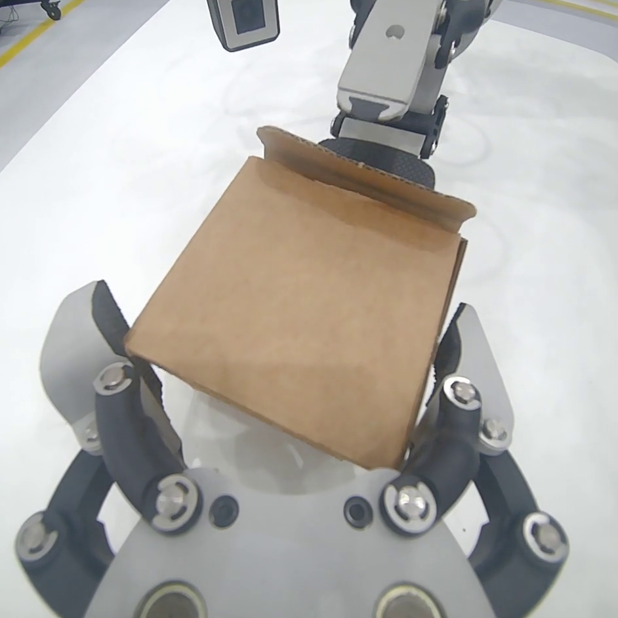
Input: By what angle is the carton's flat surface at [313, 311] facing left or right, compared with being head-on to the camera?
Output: 8° right
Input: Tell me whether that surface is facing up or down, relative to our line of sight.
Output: Up
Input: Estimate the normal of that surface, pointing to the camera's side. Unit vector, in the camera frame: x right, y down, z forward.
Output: x=0.12, y=-0.38, z=-0.92
